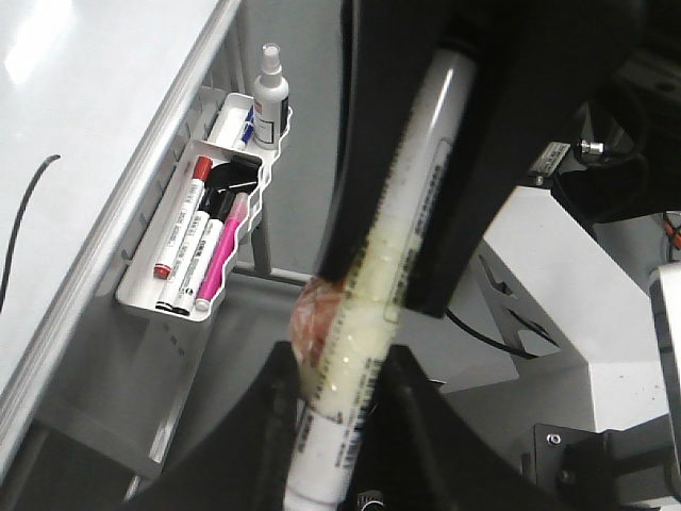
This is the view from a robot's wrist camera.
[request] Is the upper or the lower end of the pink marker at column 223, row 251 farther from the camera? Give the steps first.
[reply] Ends: upper column 245, row 193; lower column 201, row 310
Axis, lower to upper (right, down, forward): x=0.18, y=-0.83, z=0.54
Result: The upper end
